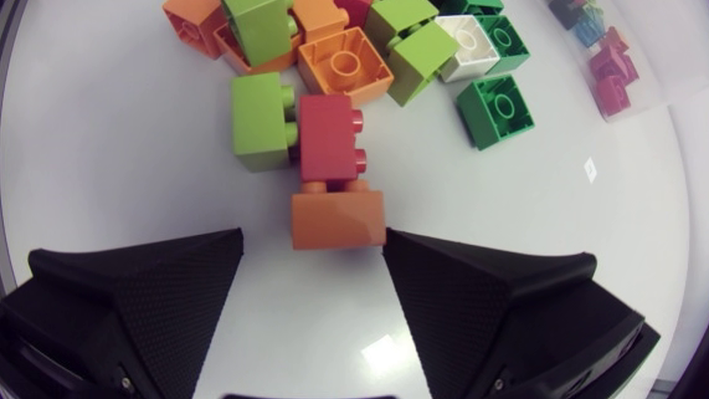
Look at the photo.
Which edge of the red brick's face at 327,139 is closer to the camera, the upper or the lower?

the lower edge

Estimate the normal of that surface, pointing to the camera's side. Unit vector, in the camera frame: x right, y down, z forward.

[0.16, -0.09, -0.98]

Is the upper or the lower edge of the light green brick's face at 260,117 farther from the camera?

the upper edge

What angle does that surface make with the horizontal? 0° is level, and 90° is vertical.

1°

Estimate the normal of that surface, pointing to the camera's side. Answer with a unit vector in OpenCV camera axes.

[0.15, -0.10, -0.98]

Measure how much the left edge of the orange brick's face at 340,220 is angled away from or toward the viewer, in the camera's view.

7° toward the viewer

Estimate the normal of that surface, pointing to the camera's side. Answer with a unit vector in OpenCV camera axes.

[0.16, -0.05, -0.99]

